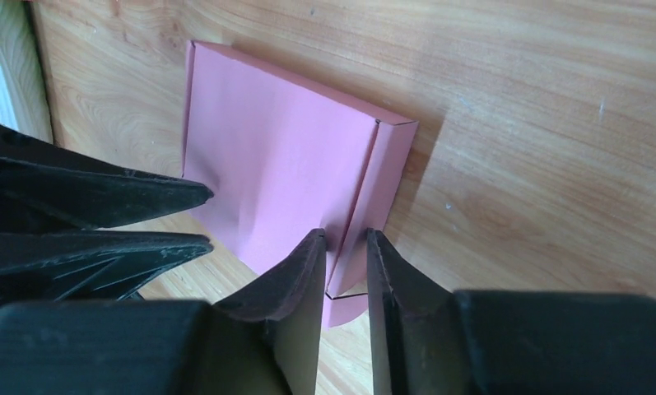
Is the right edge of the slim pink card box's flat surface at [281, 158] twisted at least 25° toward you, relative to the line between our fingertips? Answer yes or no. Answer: yes
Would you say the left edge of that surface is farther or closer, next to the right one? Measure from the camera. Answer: farther
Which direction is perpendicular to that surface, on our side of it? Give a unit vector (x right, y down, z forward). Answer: x=-0.63, y=0.17, z=-0.76
